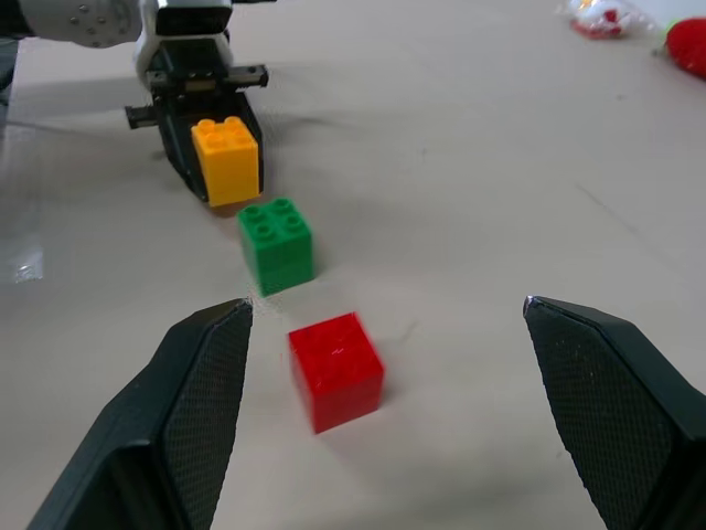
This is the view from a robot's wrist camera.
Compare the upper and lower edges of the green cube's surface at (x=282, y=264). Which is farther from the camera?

The lower edge

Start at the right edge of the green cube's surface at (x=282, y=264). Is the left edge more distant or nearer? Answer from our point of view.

Nearer

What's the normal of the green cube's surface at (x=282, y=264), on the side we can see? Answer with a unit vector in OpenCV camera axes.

x=0.45, y=0.65, z=-0.61

